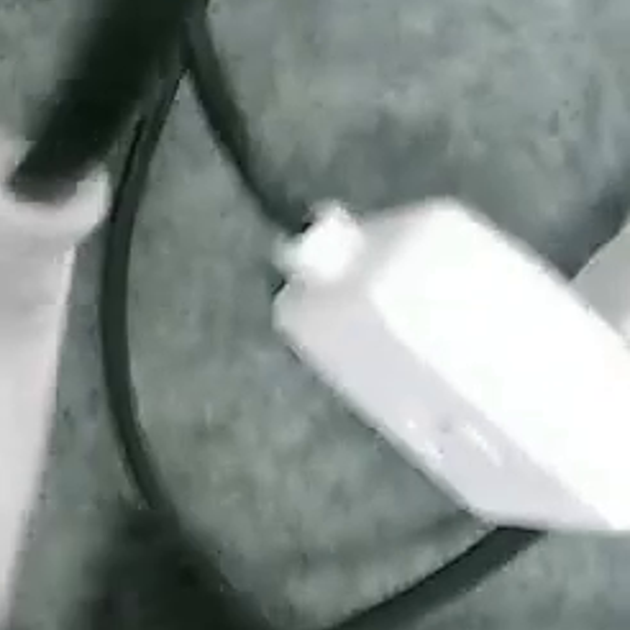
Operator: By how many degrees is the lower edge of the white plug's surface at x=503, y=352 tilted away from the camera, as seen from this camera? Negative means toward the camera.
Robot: 0
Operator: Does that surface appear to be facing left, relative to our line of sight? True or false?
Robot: False
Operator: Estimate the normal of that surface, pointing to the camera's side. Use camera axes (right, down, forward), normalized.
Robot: x=0.26, y=-0.03, z=-0.97
